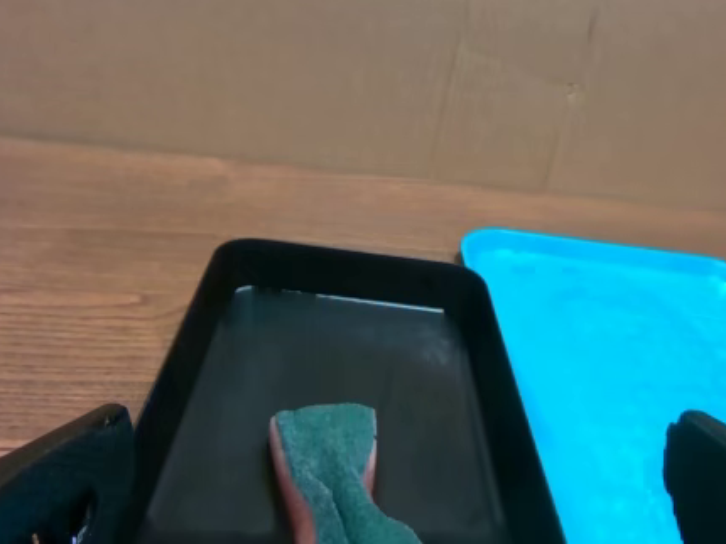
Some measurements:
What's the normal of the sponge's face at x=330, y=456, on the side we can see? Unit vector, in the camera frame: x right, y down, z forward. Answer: [0.22, -0.77, -0.61]
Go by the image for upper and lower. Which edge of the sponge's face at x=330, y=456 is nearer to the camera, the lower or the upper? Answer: the lower edge
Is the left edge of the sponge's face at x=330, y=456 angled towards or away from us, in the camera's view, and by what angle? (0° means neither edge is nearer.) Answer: towards us by 12°
